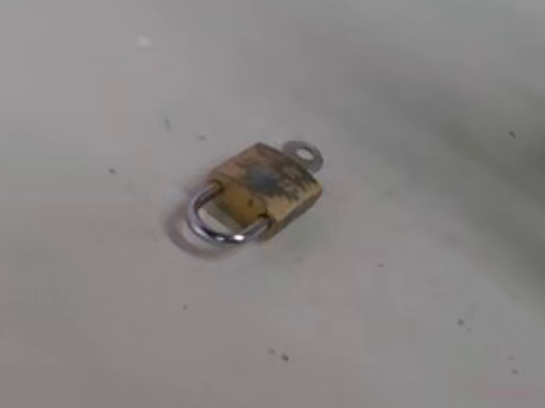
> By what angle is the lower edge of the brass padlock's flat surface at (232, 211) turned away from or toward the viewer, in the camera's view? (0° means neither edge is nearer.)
44 degrees toward the viewer
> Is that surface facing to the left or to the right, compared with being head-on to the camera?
To the right
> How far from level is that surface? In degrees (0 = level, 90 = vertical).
8 degrees
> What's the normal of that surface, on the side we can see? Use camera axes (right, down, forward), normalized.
[0.23, -0.69, -0.69]
